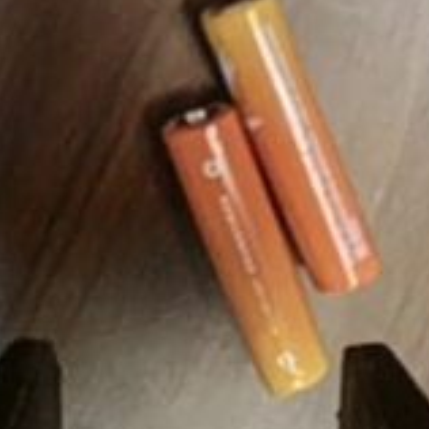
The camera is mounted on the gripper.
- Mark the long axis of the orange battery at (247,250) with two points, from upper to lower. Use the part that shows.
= (192,110) and (302,389)
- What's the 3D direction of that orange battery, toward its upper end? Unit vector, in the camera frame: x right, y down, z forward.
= (-0.34, -0.87, -0.36)
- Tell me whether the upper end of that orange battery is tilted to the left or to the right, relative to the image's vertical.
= left
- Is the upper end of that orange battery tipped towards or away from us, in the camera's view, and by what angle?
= 24 deg towards
